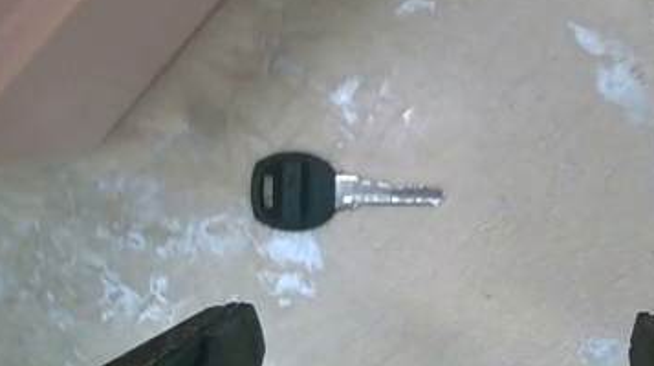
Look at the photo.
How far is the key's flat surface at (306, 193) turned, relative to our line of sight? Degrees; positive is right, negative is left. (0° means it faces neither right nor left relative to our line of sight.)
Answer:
-5
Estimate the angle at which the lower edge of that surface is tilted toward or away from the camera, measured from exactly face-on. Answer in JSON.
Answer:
{"direction": "away", "degrees": 5}
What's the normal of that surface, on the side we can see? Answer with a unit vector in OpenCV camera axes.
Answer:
x=-0.07, y=0.07, z=-1.00
